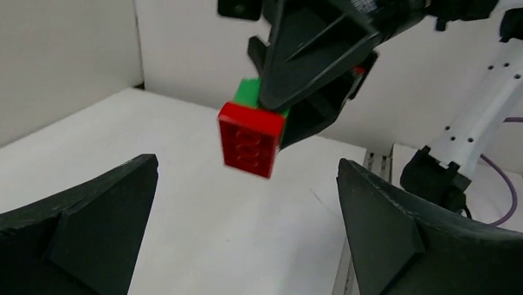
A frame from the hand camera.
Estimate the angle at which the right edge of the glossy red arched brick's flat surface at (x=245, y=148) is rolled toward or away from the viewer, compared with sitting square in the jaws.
Toward by 14 deg.
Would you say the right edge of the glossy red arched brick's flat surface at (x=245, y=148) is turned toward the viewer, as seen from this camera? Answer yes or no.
Yes.
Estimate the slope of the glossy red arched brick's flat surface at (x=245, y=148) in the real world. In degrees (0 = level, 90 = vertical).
65 deg.
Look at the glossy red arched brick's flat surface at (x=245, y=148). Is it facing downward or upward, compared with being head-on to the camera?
Down.
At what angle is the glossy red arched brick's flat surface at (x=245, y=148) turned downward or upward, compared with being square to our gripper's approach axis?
Down by 3 deg.
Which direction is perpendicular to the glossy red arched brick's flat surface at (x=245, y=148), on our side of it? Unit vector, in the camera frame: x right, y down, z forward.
x=-0.25, y=0.80, z=-0.54
